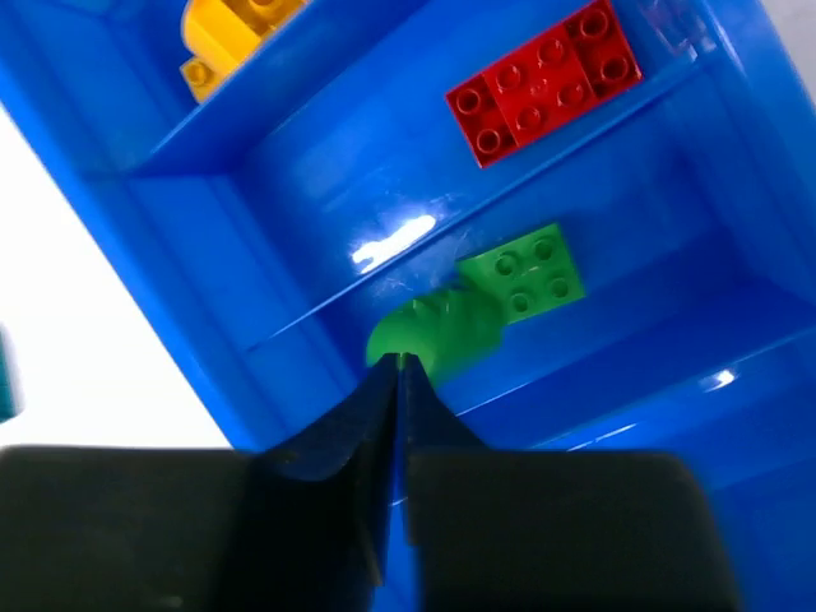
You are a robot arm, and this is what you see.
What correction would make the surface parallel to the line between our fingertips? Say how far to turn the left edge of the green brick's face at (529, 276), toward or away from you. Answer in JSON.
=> {"turn": "toward", "degrees": 13}
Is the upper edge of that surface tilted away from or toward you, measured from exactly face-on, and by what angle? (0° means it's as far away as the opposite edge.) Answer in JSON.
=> {"direction": "toward", "degrees": 10}
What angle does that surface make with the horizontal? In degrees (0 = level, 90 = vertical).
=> 3 deg.
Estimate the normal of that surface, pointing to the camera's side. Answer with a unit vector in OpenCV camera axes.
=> x=-0.25, y=0.23, z=-0.94
